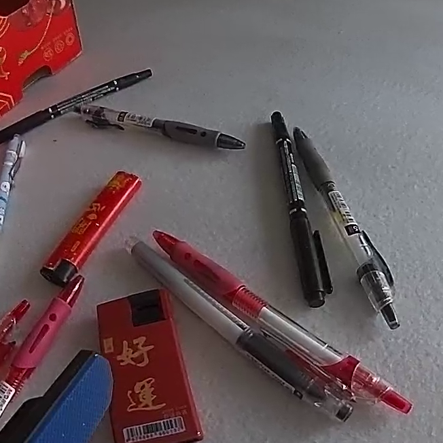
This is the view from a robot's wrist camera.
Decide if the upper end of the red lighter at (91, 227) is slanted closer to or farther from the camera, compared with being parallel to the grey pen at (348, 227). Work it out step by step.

Ends: upper (133, 173); lower (50, 282)
Axis, lower to upper (right, down, forward): [0.41, -0.70, 0.58]
Other ends: upper (294, 128); lower (398, 327)
Other axis, lower to upper: [-0.21, -0.73, 0.65]
Result: Closer.

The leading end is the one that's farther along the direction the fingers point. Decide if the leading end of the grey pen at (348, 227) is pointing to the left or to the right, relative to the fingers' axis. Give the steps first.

Ends: upper (294, 128); lower (398, 327)
Axis, lower to upper (right, down, forward): [-0.21, -0.73, 0.65]
Fingers: [0.14, -0.22, 0.96]
Result: Left.

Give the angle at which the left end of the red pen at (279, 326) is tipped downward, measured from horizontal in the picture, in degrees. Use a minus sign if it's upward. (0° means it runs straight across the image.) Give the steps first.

Ends: left (153, 233); right (408, 412)
Result: -35

